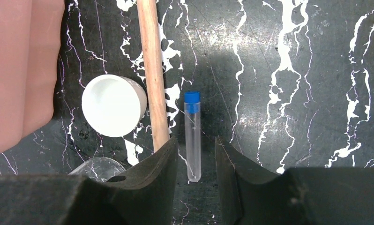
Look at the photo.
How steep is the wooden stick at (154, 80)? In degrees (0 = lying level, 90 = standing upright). 0 degrees
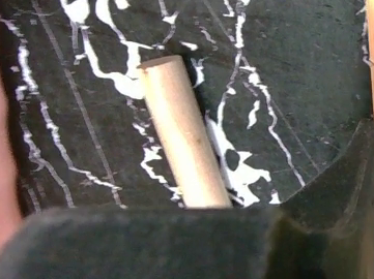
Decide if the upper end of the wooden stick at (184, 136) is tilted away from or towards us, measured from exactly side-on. Towards
